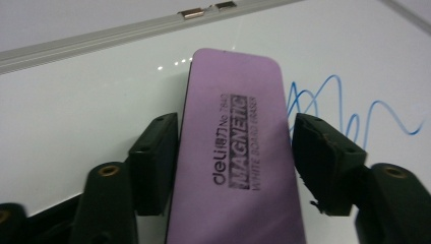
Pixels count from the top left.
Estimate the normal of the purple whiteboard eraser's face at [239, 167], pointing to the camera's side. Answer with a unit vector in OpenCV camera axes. [0.11, -0.49, -0.87]
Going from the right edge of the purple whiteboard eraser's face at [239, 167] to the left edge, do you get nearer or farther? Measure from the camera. Nearer
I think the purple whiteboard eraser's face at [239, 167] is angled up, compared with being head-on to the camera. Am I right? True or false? True
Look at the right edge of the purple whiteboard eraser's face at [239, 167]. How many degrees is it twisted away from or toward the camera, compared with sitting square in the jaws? 6° away
